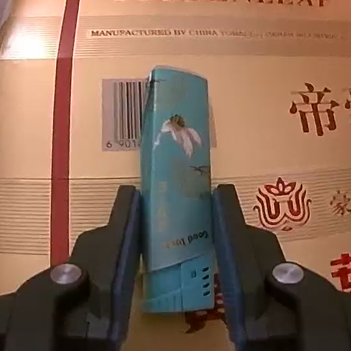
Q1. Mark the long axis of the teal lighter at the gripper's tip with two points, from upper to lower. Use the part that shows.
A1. (174, 66) and (178, 316)

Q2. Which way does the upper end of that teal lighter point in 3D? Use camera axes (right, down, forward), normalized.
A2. (-0.02, -0.95, 0.32)

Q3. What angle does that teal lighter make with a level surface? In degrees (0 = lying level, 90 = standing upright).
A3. 5°

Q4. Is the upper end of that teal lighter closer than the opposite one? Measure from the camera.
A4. No

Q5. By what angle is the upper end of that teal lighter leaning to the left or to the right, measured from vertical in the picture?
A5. 1° to the left

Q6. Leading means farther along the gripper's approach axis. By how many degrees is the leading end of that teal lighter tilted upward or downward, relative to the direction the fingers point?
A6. 44° upward

